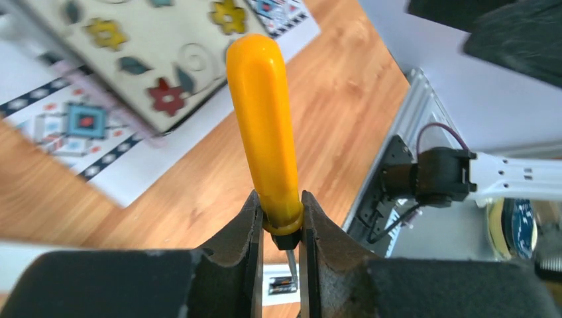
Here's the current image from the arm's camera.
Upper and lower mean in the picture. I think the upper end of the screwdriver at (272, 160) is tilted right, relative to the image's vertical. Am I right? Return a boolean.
false

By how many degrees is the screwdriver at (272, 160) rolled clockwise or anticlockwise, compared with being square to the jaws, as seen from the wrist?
7° anticlockwise

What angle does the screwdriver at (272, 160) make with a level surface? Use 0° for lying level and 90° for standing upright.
35°

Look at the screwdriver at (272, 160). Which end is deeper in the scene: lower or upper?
the lower end

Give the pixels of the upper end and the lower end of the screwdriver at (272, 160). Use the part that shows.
(250, 34) and (294, 285)

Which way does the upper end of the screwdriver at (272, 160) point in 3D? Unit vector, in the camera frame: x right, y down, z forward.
x=-0.11, y=-0.73, z=-0.67

